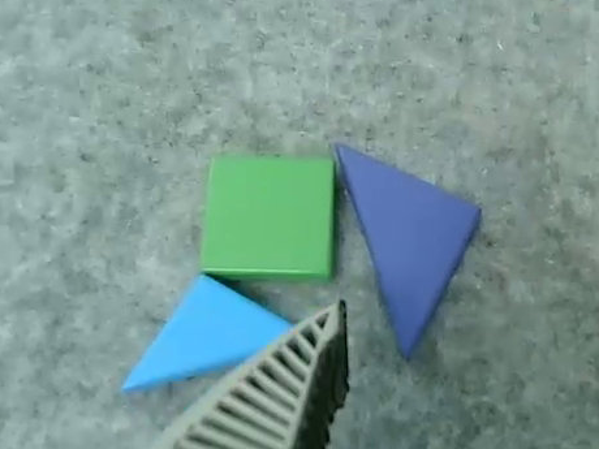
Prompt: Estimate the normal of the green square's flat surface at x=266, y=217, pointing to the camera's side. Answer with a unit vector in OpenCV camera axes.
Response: (-0.10, -0.39, -0.92)

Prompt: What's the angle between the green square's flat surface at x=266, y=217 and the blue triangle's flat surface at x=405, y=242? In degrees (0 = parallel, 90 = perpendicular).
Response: 2°

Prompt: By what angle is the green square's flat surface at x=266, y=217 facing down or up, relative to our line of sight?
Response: 24° up

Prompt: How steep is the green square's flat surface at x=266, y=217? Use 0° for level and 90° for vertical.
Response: 4°

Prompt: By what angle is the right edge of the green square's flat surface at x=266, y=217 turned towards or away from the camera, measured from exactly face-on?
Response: 9° towards the camera

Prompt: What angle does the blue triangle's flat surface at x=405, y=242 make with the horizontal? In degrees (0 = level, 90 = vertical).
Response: 6°

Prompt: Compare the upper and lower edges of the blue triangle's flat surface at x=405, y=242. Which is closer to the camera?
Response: The lower edge

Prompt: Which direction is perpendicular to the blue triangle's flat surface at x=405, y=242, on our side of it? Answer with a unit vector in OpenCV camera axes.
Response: (-0.14, -0.38, -0.92)

